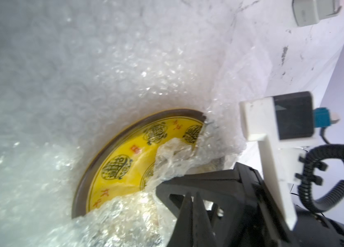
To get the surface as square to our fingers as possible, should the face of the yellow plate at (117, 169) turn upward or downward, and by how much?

0 deg.

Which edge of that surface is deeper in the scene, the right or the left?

The right edge.

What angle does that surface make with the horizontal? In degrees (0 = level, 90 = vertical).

1 deg.

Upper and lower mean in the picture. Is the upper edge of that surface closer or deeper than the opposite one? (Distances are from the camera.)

Closer.

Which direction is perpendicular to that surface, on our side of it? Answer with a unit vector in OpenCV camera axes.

[0.45, 0.38, -0.81]

